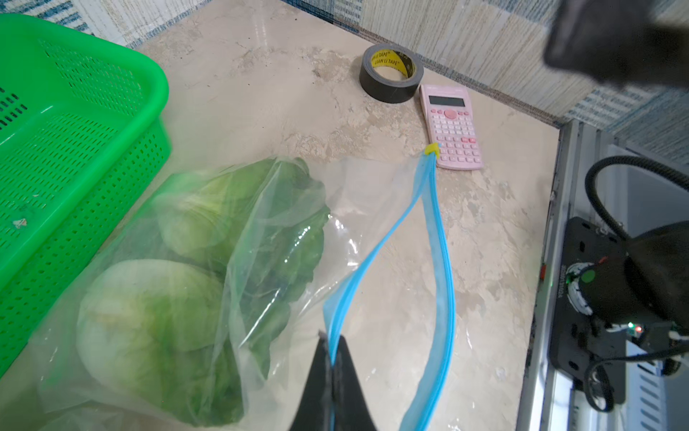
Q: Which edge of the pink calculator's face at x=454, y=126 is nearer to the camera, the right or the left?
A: the left edge
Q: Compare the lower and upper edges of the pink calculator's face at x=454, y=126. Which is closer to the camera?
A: the lower edge
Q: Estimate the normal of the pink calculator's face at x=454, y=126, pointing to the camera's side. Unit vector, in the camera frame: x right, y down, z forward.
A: x=0.15, y=-0.40, z=-0.91
